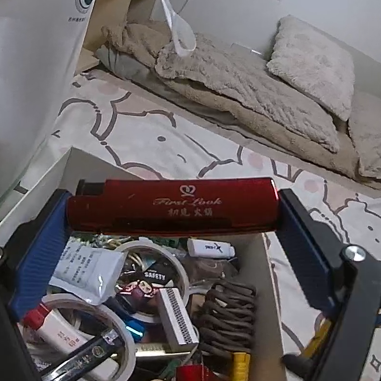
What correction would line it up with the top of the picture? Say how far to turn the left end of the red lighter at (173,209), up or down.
0°
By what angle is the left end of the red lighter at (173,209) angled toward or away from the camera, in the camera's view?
0°
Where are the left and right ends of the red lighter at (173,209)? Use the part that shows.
(67,204) and (278,205)
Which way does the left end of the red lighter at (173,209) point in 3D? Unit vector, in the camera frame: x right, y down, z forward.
x=-1.00, y=0.00, z=-0.05
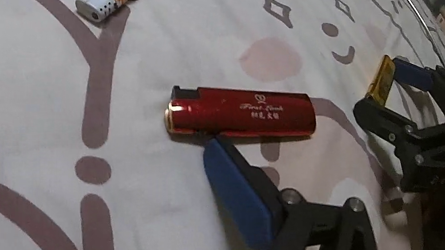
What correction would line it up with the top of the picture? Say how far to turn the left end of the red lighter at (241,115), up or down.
turn it 5° down
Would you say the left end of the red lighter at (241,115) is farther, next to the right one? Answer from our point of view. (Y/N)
N
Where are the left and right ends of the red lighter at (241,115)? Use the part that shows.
(165,107) and (316,120)
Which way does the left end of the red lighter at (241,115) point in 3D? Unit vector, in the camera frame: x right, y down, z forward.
x=-0.92, y=-0.09, z=-0.39
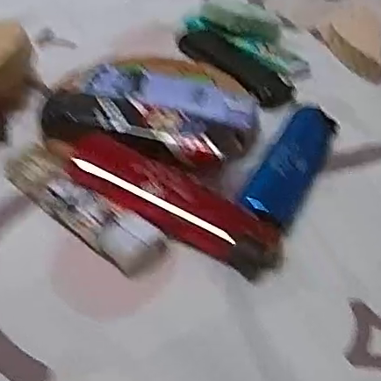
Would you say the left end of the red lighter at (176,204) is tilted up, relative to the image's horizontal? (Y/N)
Y
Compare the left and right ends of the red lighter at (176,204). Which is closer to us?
right
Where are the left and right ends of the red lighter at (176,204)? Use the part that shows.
(74,147) and (277,263)
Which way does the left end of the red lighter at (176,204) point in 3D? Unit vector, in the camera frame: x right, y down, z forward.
x=-0.84, y=-0.48, z=0.25
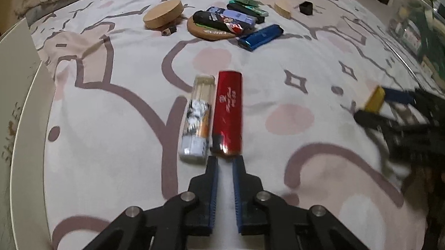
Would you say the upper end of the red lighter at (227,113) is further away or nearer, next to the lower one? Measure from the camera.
further away
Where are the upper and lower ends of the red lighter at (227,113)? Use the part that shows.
(230,70) and (225,155)
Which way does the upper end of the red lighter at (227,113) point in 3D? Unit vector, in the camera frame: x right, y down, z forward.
x=0.06, y=-0.87, z=0.50
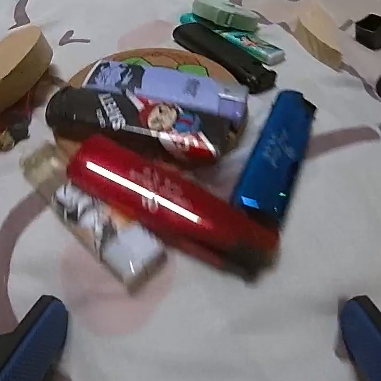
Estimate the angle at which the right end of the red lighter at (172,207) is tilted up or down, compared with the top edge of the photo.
31° down
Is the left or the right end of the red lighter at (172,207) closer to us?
right
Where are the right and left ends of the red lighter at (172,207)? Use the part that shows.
(269,264) and (76,149)
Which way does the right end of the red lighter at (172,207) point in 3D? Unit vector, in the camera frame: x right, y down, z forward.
x=0.86, y=0.50, z=-0.13
